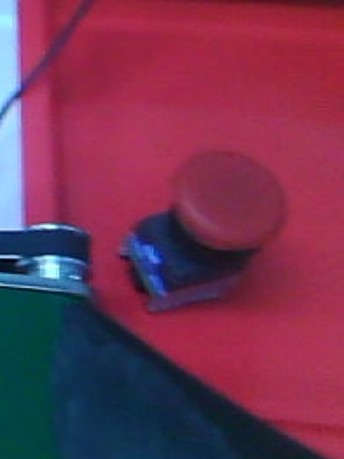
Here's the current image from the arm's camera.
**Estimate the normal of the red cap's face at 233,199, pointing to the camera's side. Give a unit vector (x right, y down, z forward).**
(0.32, -0.38, -0.87)

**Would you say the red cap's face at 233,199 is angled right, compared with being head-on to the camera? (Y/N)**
Y

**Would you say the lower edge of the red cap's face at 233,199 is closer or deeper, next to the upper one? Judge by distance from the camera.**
Closer

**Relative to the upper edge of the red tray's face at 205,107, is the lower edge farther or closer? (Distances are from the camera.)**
Closer

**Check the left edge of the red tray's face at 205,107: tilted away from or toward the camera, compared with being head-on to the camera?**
Toward the camera

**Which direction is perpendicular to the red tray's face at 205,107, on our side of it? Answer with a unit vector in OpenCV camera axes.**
(0.32, -0.40, -0.86)

